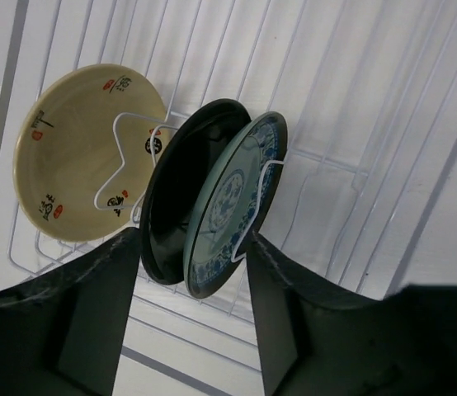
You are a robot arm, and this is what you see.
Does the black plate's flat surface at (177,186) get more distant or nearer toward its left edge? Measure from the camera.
Nearer
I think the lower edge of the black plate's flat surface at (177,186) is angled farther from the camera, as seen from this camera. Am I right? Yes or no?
Yes
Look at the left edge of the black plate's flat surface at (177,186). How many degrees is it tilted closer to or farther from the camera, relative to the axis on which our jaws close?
46 degrees closer
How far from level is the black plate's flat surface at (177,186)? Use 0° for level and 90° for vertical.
61 degrees
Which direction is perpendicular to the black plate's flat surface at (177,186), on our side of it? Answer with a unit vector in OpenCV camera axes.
[0.75, 0.33, -0.57]
